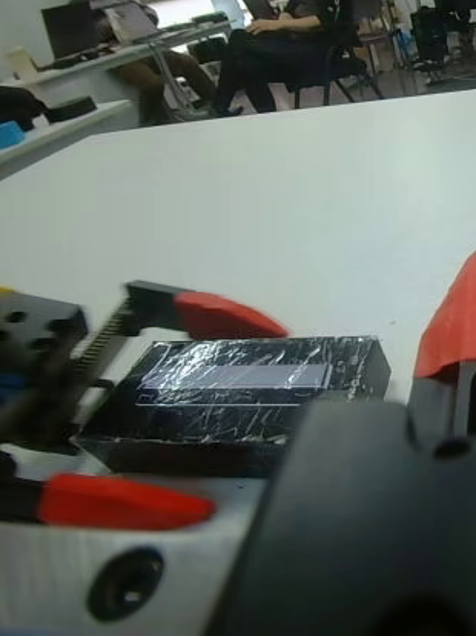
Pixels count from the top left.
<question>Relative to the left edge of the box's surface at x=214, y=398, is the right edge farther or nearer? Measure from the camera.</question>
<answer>nearer</answer>
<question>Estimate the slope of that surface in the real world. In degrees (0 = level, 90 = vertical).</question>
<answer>7°</answer>
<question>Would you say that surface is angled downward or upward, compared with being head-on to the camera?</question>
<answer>up</answer>
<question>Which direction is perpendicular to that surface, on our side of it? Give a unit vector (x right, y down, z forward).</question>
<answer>x=-0.44, y=-0.69, z=-0.58</answer>
